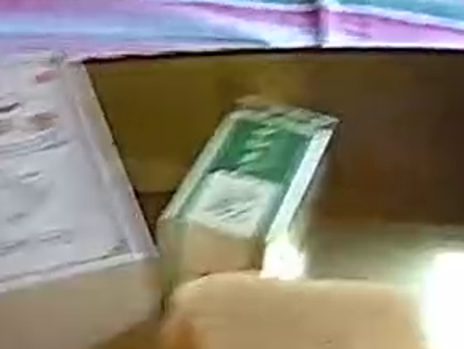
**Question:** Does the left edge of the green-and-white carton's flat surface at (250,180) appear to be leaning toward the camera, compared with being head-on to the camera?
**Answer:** yep

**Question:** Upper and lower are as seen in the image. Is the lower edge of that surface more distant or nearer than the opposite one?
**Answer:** nearer

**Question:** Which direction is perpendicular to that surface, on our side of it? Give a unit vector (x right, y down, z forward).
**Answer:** [0.09, -0.81, -0.58]

